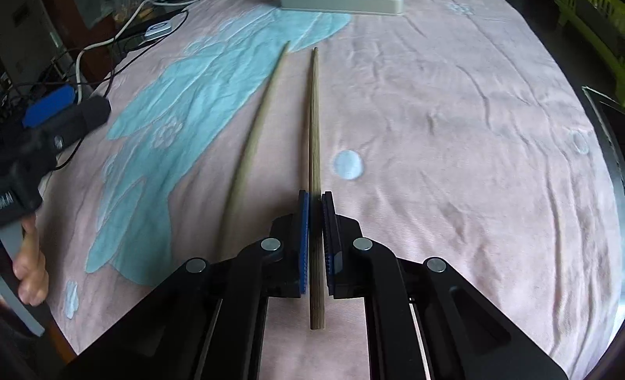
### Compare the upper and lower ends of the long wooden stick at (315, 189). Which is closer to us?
lower

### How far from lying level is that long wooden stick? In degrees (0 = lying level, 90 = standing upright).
2°

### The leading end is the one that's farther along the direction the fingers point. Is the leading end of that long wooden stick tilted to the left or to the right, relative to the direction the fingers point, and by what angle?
0°

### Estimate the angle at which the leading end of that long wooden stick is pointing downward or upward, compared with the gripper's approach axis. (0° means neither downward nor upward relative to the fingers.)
up by 35°

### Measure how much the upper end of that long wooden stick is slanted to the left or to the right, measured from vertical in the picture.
left by 1°

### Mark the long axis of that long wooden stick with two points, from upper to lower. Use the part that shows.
(313, 47) and (316, 329)

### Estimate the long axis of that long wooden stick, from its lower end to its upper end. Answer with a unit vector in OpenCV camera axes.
(0.00, -0.88, 0.47)

